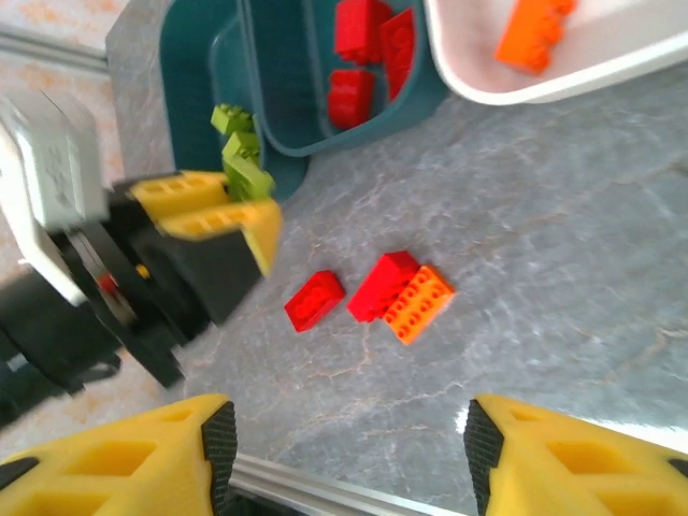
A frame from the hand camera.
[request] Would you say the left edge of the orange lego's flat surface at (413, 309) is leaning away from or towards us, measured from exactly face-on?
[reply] away from us
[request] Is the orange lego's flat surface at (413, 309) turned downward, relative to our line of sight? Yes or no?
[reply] yes
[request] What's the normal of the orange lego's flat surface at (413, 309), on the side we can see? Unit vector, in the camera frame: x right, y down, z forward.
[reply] x=-0.66, y=0.11, z=-0.75
